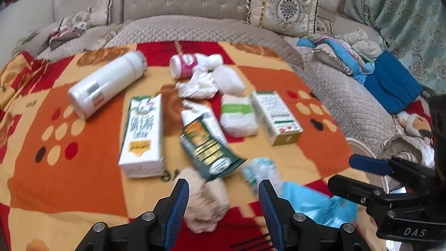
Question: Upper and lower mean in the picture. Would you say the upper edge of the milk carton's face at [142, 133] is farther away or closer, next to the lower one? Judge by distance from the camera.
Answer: farther away

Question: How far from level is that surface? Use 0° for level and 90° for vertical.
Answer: 2°

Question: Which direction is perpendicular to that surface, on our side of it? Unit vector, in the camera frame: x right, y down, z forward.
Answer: x=0.19, y=-0.69, z=-0.70

